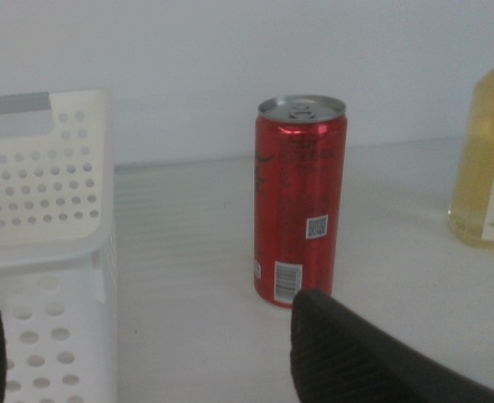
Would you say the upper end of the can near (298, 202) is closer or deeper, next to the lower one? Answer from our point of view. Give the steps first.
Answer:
Ends: upper (304, 95); lower (293, 307)
Axis, lower to upper (right, down, forward): x=0.00, y=-0.89, z=-0.45
Result: Closer.
